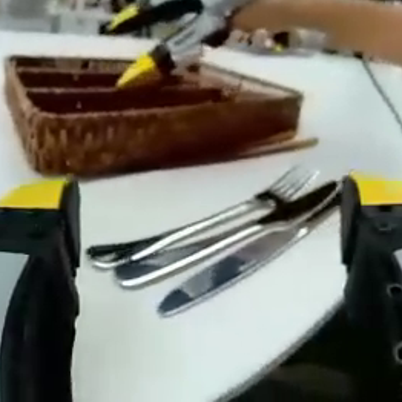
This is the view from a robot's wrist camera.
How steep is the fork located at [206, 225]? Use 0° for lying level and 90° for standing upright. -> 0 deg
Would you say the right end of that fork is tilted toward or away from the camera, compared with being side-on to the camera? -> Away from the camera
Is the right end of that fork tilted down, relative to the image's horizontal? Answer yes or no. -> No
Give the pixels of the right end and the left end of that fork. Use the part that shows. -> [316, 171] and [90, 262]
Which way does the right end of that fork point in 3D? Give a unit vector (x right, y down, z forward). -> (0.76, -0.27, 0.60)
